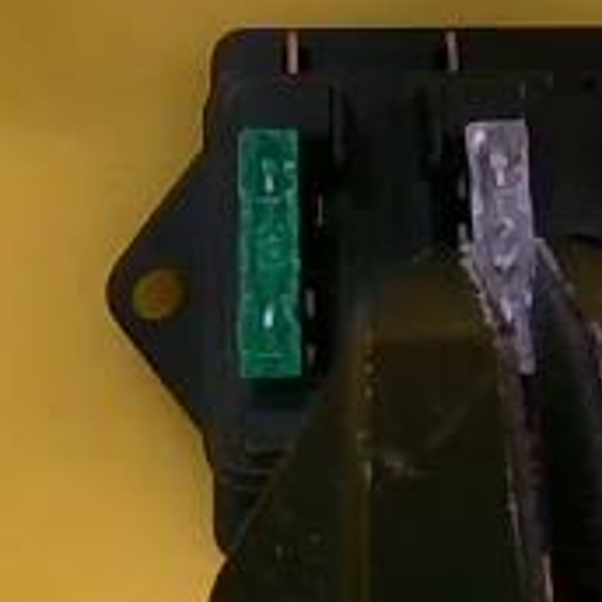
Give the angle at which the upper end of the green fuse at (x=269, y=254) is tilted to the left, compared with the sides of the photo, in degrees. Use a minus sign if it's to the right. 0
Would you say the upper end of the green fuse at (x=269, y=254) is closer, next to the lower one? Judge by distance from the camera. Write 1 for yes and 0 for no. 0
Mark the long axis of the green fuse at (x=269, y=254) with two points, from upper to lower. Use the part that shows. (x=268, y=131) and (x=270, y=379)
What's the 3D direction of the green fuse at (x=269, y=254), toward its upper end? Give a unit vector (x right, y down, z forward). [-0.02, -0.99, 0.12]
